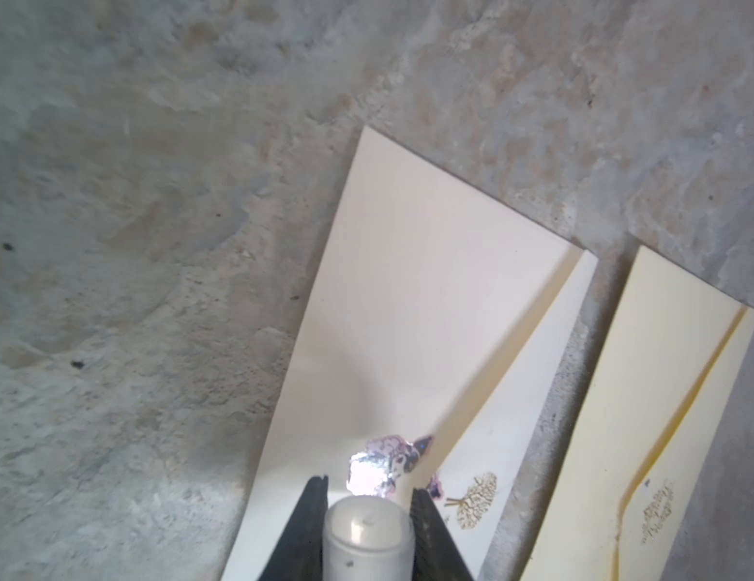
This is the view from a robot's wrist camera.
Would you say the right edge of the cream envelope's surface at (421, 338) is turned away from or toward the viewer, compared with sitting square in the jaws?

away from the viewer

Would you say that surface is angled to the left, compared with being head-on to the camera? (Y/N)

N

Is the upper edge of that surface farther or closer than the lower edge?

closer

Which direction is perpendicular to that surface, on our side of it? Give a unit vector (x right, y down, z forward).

[0.34, 0.12, -0.93]

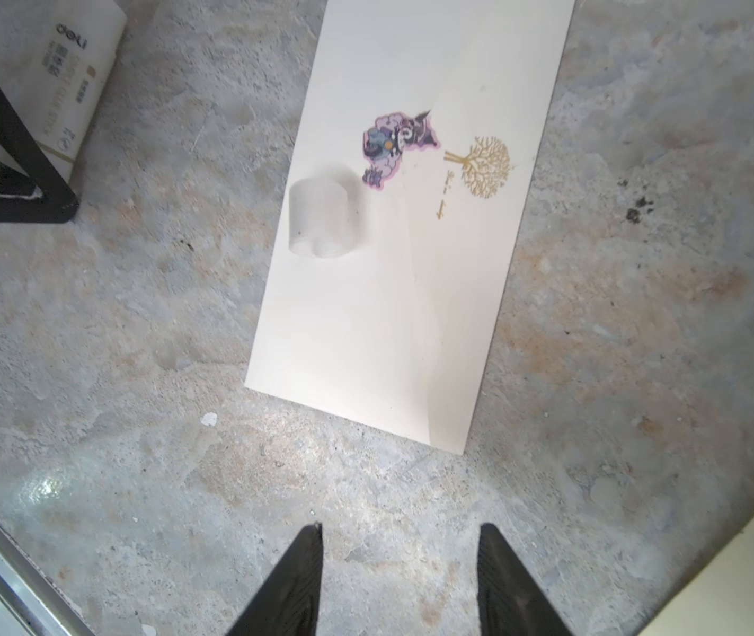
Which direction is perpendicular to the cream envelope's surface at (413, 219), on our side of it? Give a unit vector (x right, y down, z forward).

[-0.19, -0.06, -0.98]

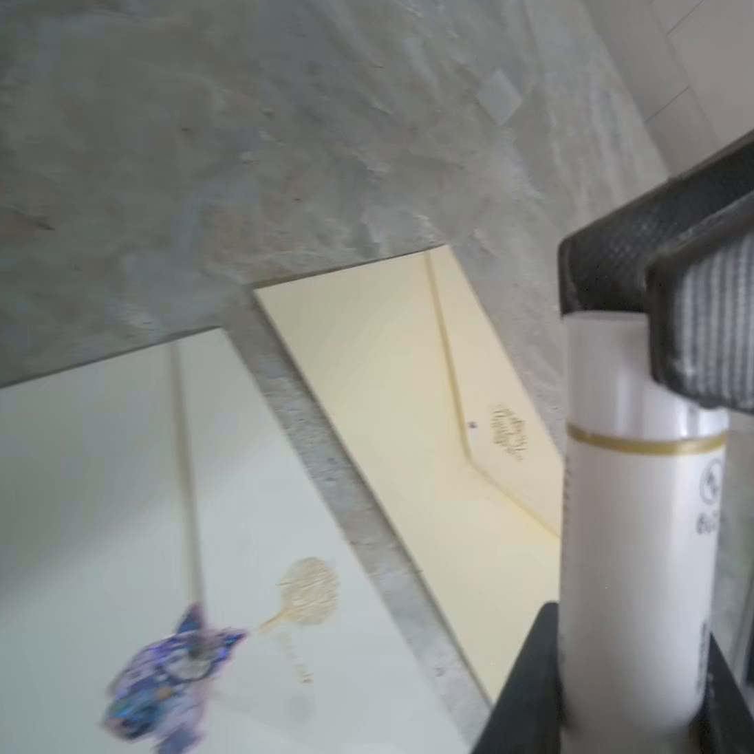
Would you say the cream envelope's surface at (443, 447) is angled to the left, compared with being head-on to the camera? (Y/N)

N

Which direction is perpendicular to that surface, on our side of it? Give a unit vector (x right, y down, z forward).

[0.37, -0.30, -0.88]

